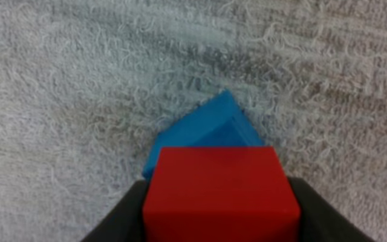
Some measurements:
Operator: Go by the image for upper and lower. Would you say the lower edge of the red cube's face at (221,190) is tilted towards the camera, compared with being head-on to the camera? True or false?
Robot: true
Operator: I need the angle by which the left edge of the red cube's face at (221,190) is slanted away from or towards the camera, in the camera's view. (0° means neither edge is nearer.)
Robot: towards by 2°
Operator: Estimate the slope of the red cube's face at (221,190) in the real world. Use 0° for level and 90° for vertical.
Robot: 89°
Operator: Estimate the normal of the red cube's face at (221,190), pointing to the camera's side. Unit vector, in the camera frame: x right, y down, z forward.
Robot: [-0.01, -0.93, -0.36]
